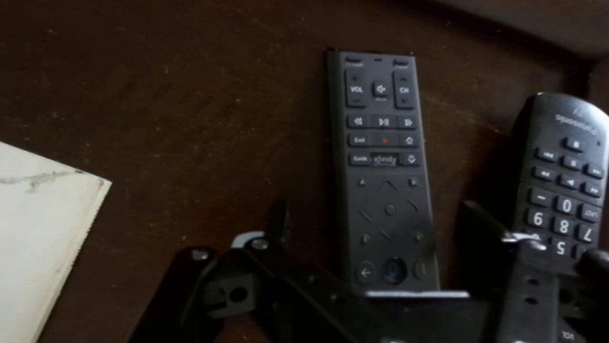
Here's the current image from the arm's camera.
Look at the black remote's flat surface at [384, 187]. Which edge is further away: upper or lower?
upper
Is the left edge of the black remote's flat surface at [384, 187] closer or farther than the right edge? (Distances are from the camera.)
closer
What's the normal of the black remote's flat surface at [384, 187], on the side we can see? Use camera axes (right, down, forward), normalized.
(0.14, -0.19, -0.97)
